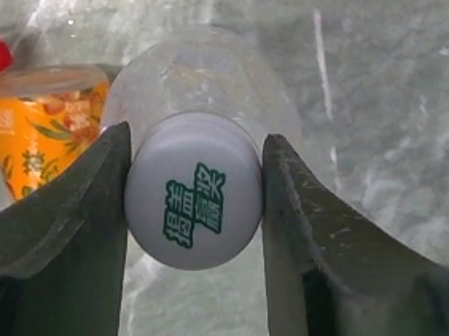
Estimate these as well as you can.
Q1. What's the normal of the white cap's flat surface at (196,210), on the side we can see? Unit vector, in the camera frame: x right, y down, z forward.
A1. x=0.03, y=0.28, z=-0.96

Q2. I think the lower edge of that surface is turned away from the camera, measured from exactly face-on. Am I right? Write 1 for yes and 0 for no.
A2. 1

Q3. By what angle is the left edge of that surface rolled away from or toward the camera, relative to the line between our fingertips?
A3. 2° toward the camera

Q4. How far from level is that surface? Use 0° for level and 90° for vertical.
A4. 2°

